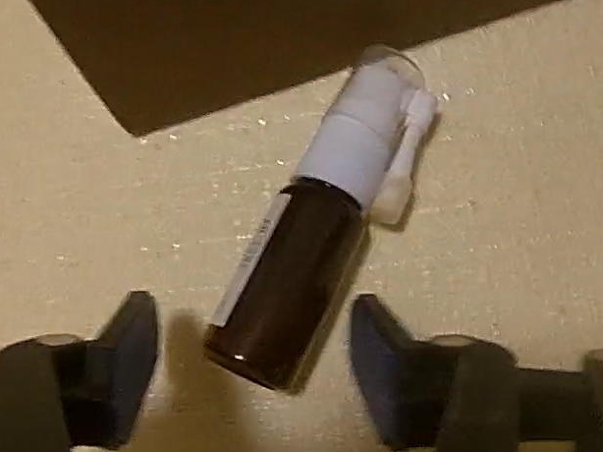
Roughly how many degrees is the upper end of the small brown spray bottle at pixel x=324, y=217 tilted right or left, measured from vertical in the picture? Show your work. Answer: Ends: upper x=411, y=59; lower x=234, y=372
Result: 29° right
